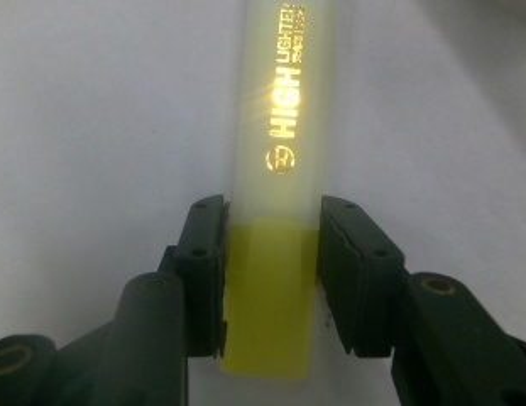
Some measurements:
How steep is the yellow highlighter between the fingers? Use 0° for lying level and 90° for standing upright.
2 degrees.
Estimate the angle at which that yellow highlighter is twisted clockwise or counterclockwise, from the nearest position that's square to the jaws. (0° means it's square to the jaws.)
4 degrees clockwise.
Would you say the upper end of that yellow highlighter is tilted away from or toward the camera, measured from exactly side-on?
Away.
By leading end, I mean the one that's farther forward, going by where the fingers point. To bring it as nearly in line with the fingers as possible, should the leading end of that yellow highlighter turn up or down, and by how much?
Turn it 67 degrees down.
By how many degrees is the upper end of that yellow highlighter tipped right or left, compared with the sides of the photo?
4 degrees right.
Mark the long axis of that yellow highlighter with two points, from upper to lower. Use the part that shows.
(289, 0) and (264, 377)
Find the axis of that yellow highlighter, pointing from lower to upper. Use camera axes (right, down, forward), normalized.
[0.07, -0.99, 0.09]
